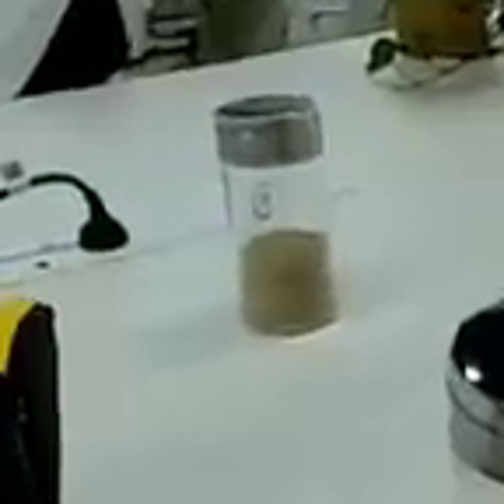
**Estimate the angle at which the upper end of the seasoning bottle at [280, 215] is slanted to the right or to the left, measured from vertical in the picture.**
left by 6 degrees

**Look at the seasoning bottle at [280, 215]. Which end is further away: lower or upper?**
lower

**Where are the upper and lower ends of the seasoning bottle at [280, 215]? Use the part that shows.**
[268, 97] and [294, 332]

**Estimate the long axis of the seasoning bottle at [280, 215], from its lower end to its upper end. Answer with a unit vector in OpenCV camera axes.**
(-0.11, -0.90, -0.42)

